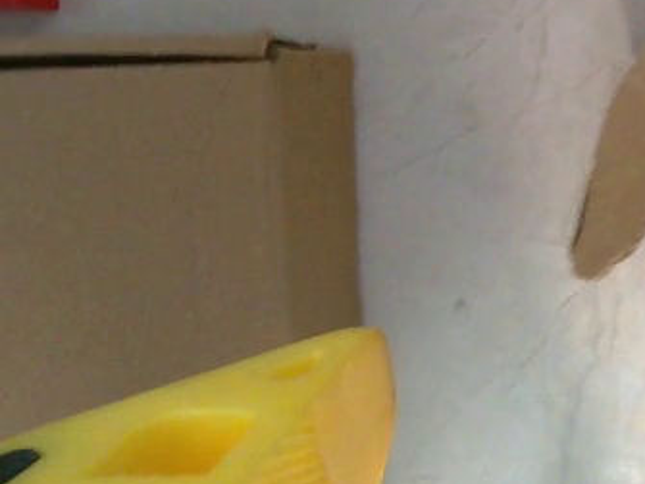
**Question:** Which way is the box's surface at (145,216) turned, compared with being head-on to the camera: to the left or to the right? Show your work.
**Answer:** Normal (right, down, forward): x=-0.33, y=0.21, z=-0.92
Result: to the left

